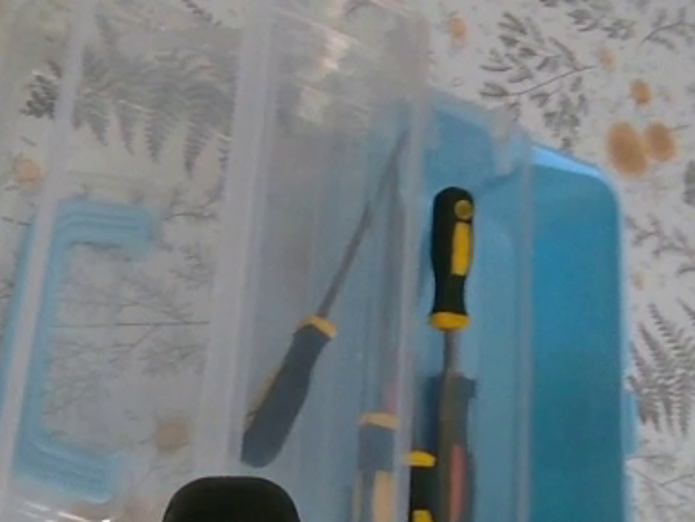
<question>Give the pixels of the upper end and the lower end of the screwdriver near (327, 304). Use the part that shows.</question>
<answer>(406, 134) and (251, 466)</answer>
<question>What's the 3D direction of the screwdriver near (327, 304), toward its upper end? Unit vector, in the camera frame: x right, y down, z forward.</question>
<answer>[0.31, -0.69, 0.66]</answer>
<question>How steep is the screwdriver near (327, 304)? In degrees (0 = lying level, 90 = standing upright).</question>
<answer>8 deg</answer>
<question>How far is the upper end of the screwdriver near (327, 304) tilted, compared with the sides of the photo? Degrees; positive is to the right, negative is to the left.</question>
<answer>25</answer>
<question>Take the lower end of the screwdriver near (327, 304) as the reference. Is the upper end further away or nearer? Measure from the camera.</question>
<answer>further away</answer>
